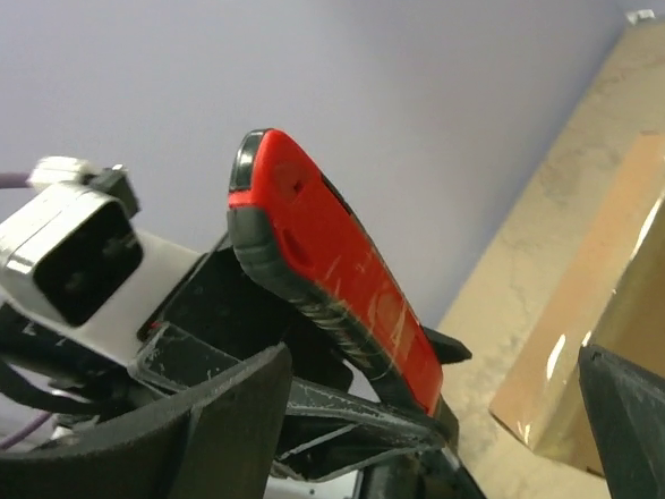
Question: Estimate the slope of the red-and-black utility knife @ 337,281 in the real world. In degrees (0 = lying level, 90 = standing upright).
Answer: 62 degrees

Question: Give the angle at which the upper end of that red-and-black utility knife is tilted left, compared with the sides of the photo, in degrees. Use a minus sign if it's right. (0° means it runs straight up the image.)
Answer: 38

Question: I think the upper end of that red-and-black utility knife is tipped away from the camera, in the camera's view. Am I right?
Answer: no

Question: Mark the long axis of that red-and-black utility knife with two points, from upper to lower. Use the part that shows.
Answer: 231,144 and 439,410

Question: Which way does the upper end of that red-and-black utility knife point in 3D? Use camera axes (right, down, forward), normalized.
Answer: (-0.49, -0.67, -0.56)

